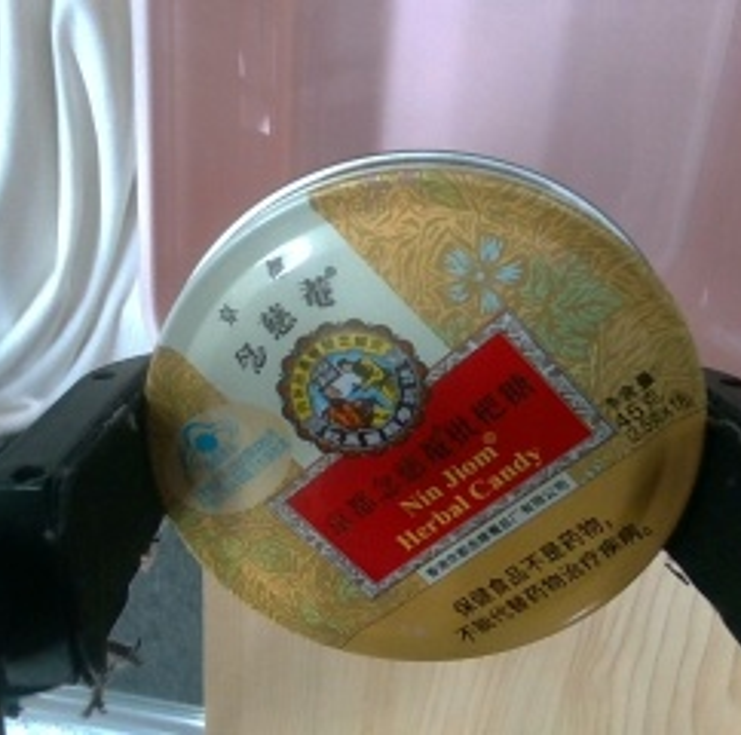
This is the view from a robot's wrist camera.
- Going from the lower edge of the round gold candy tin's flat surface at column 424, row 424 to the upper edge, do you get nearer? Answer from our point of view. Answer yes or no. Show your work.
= Normal (right, down, forward): x=-0.02, y=0.34, z=-0.94
Result: yes
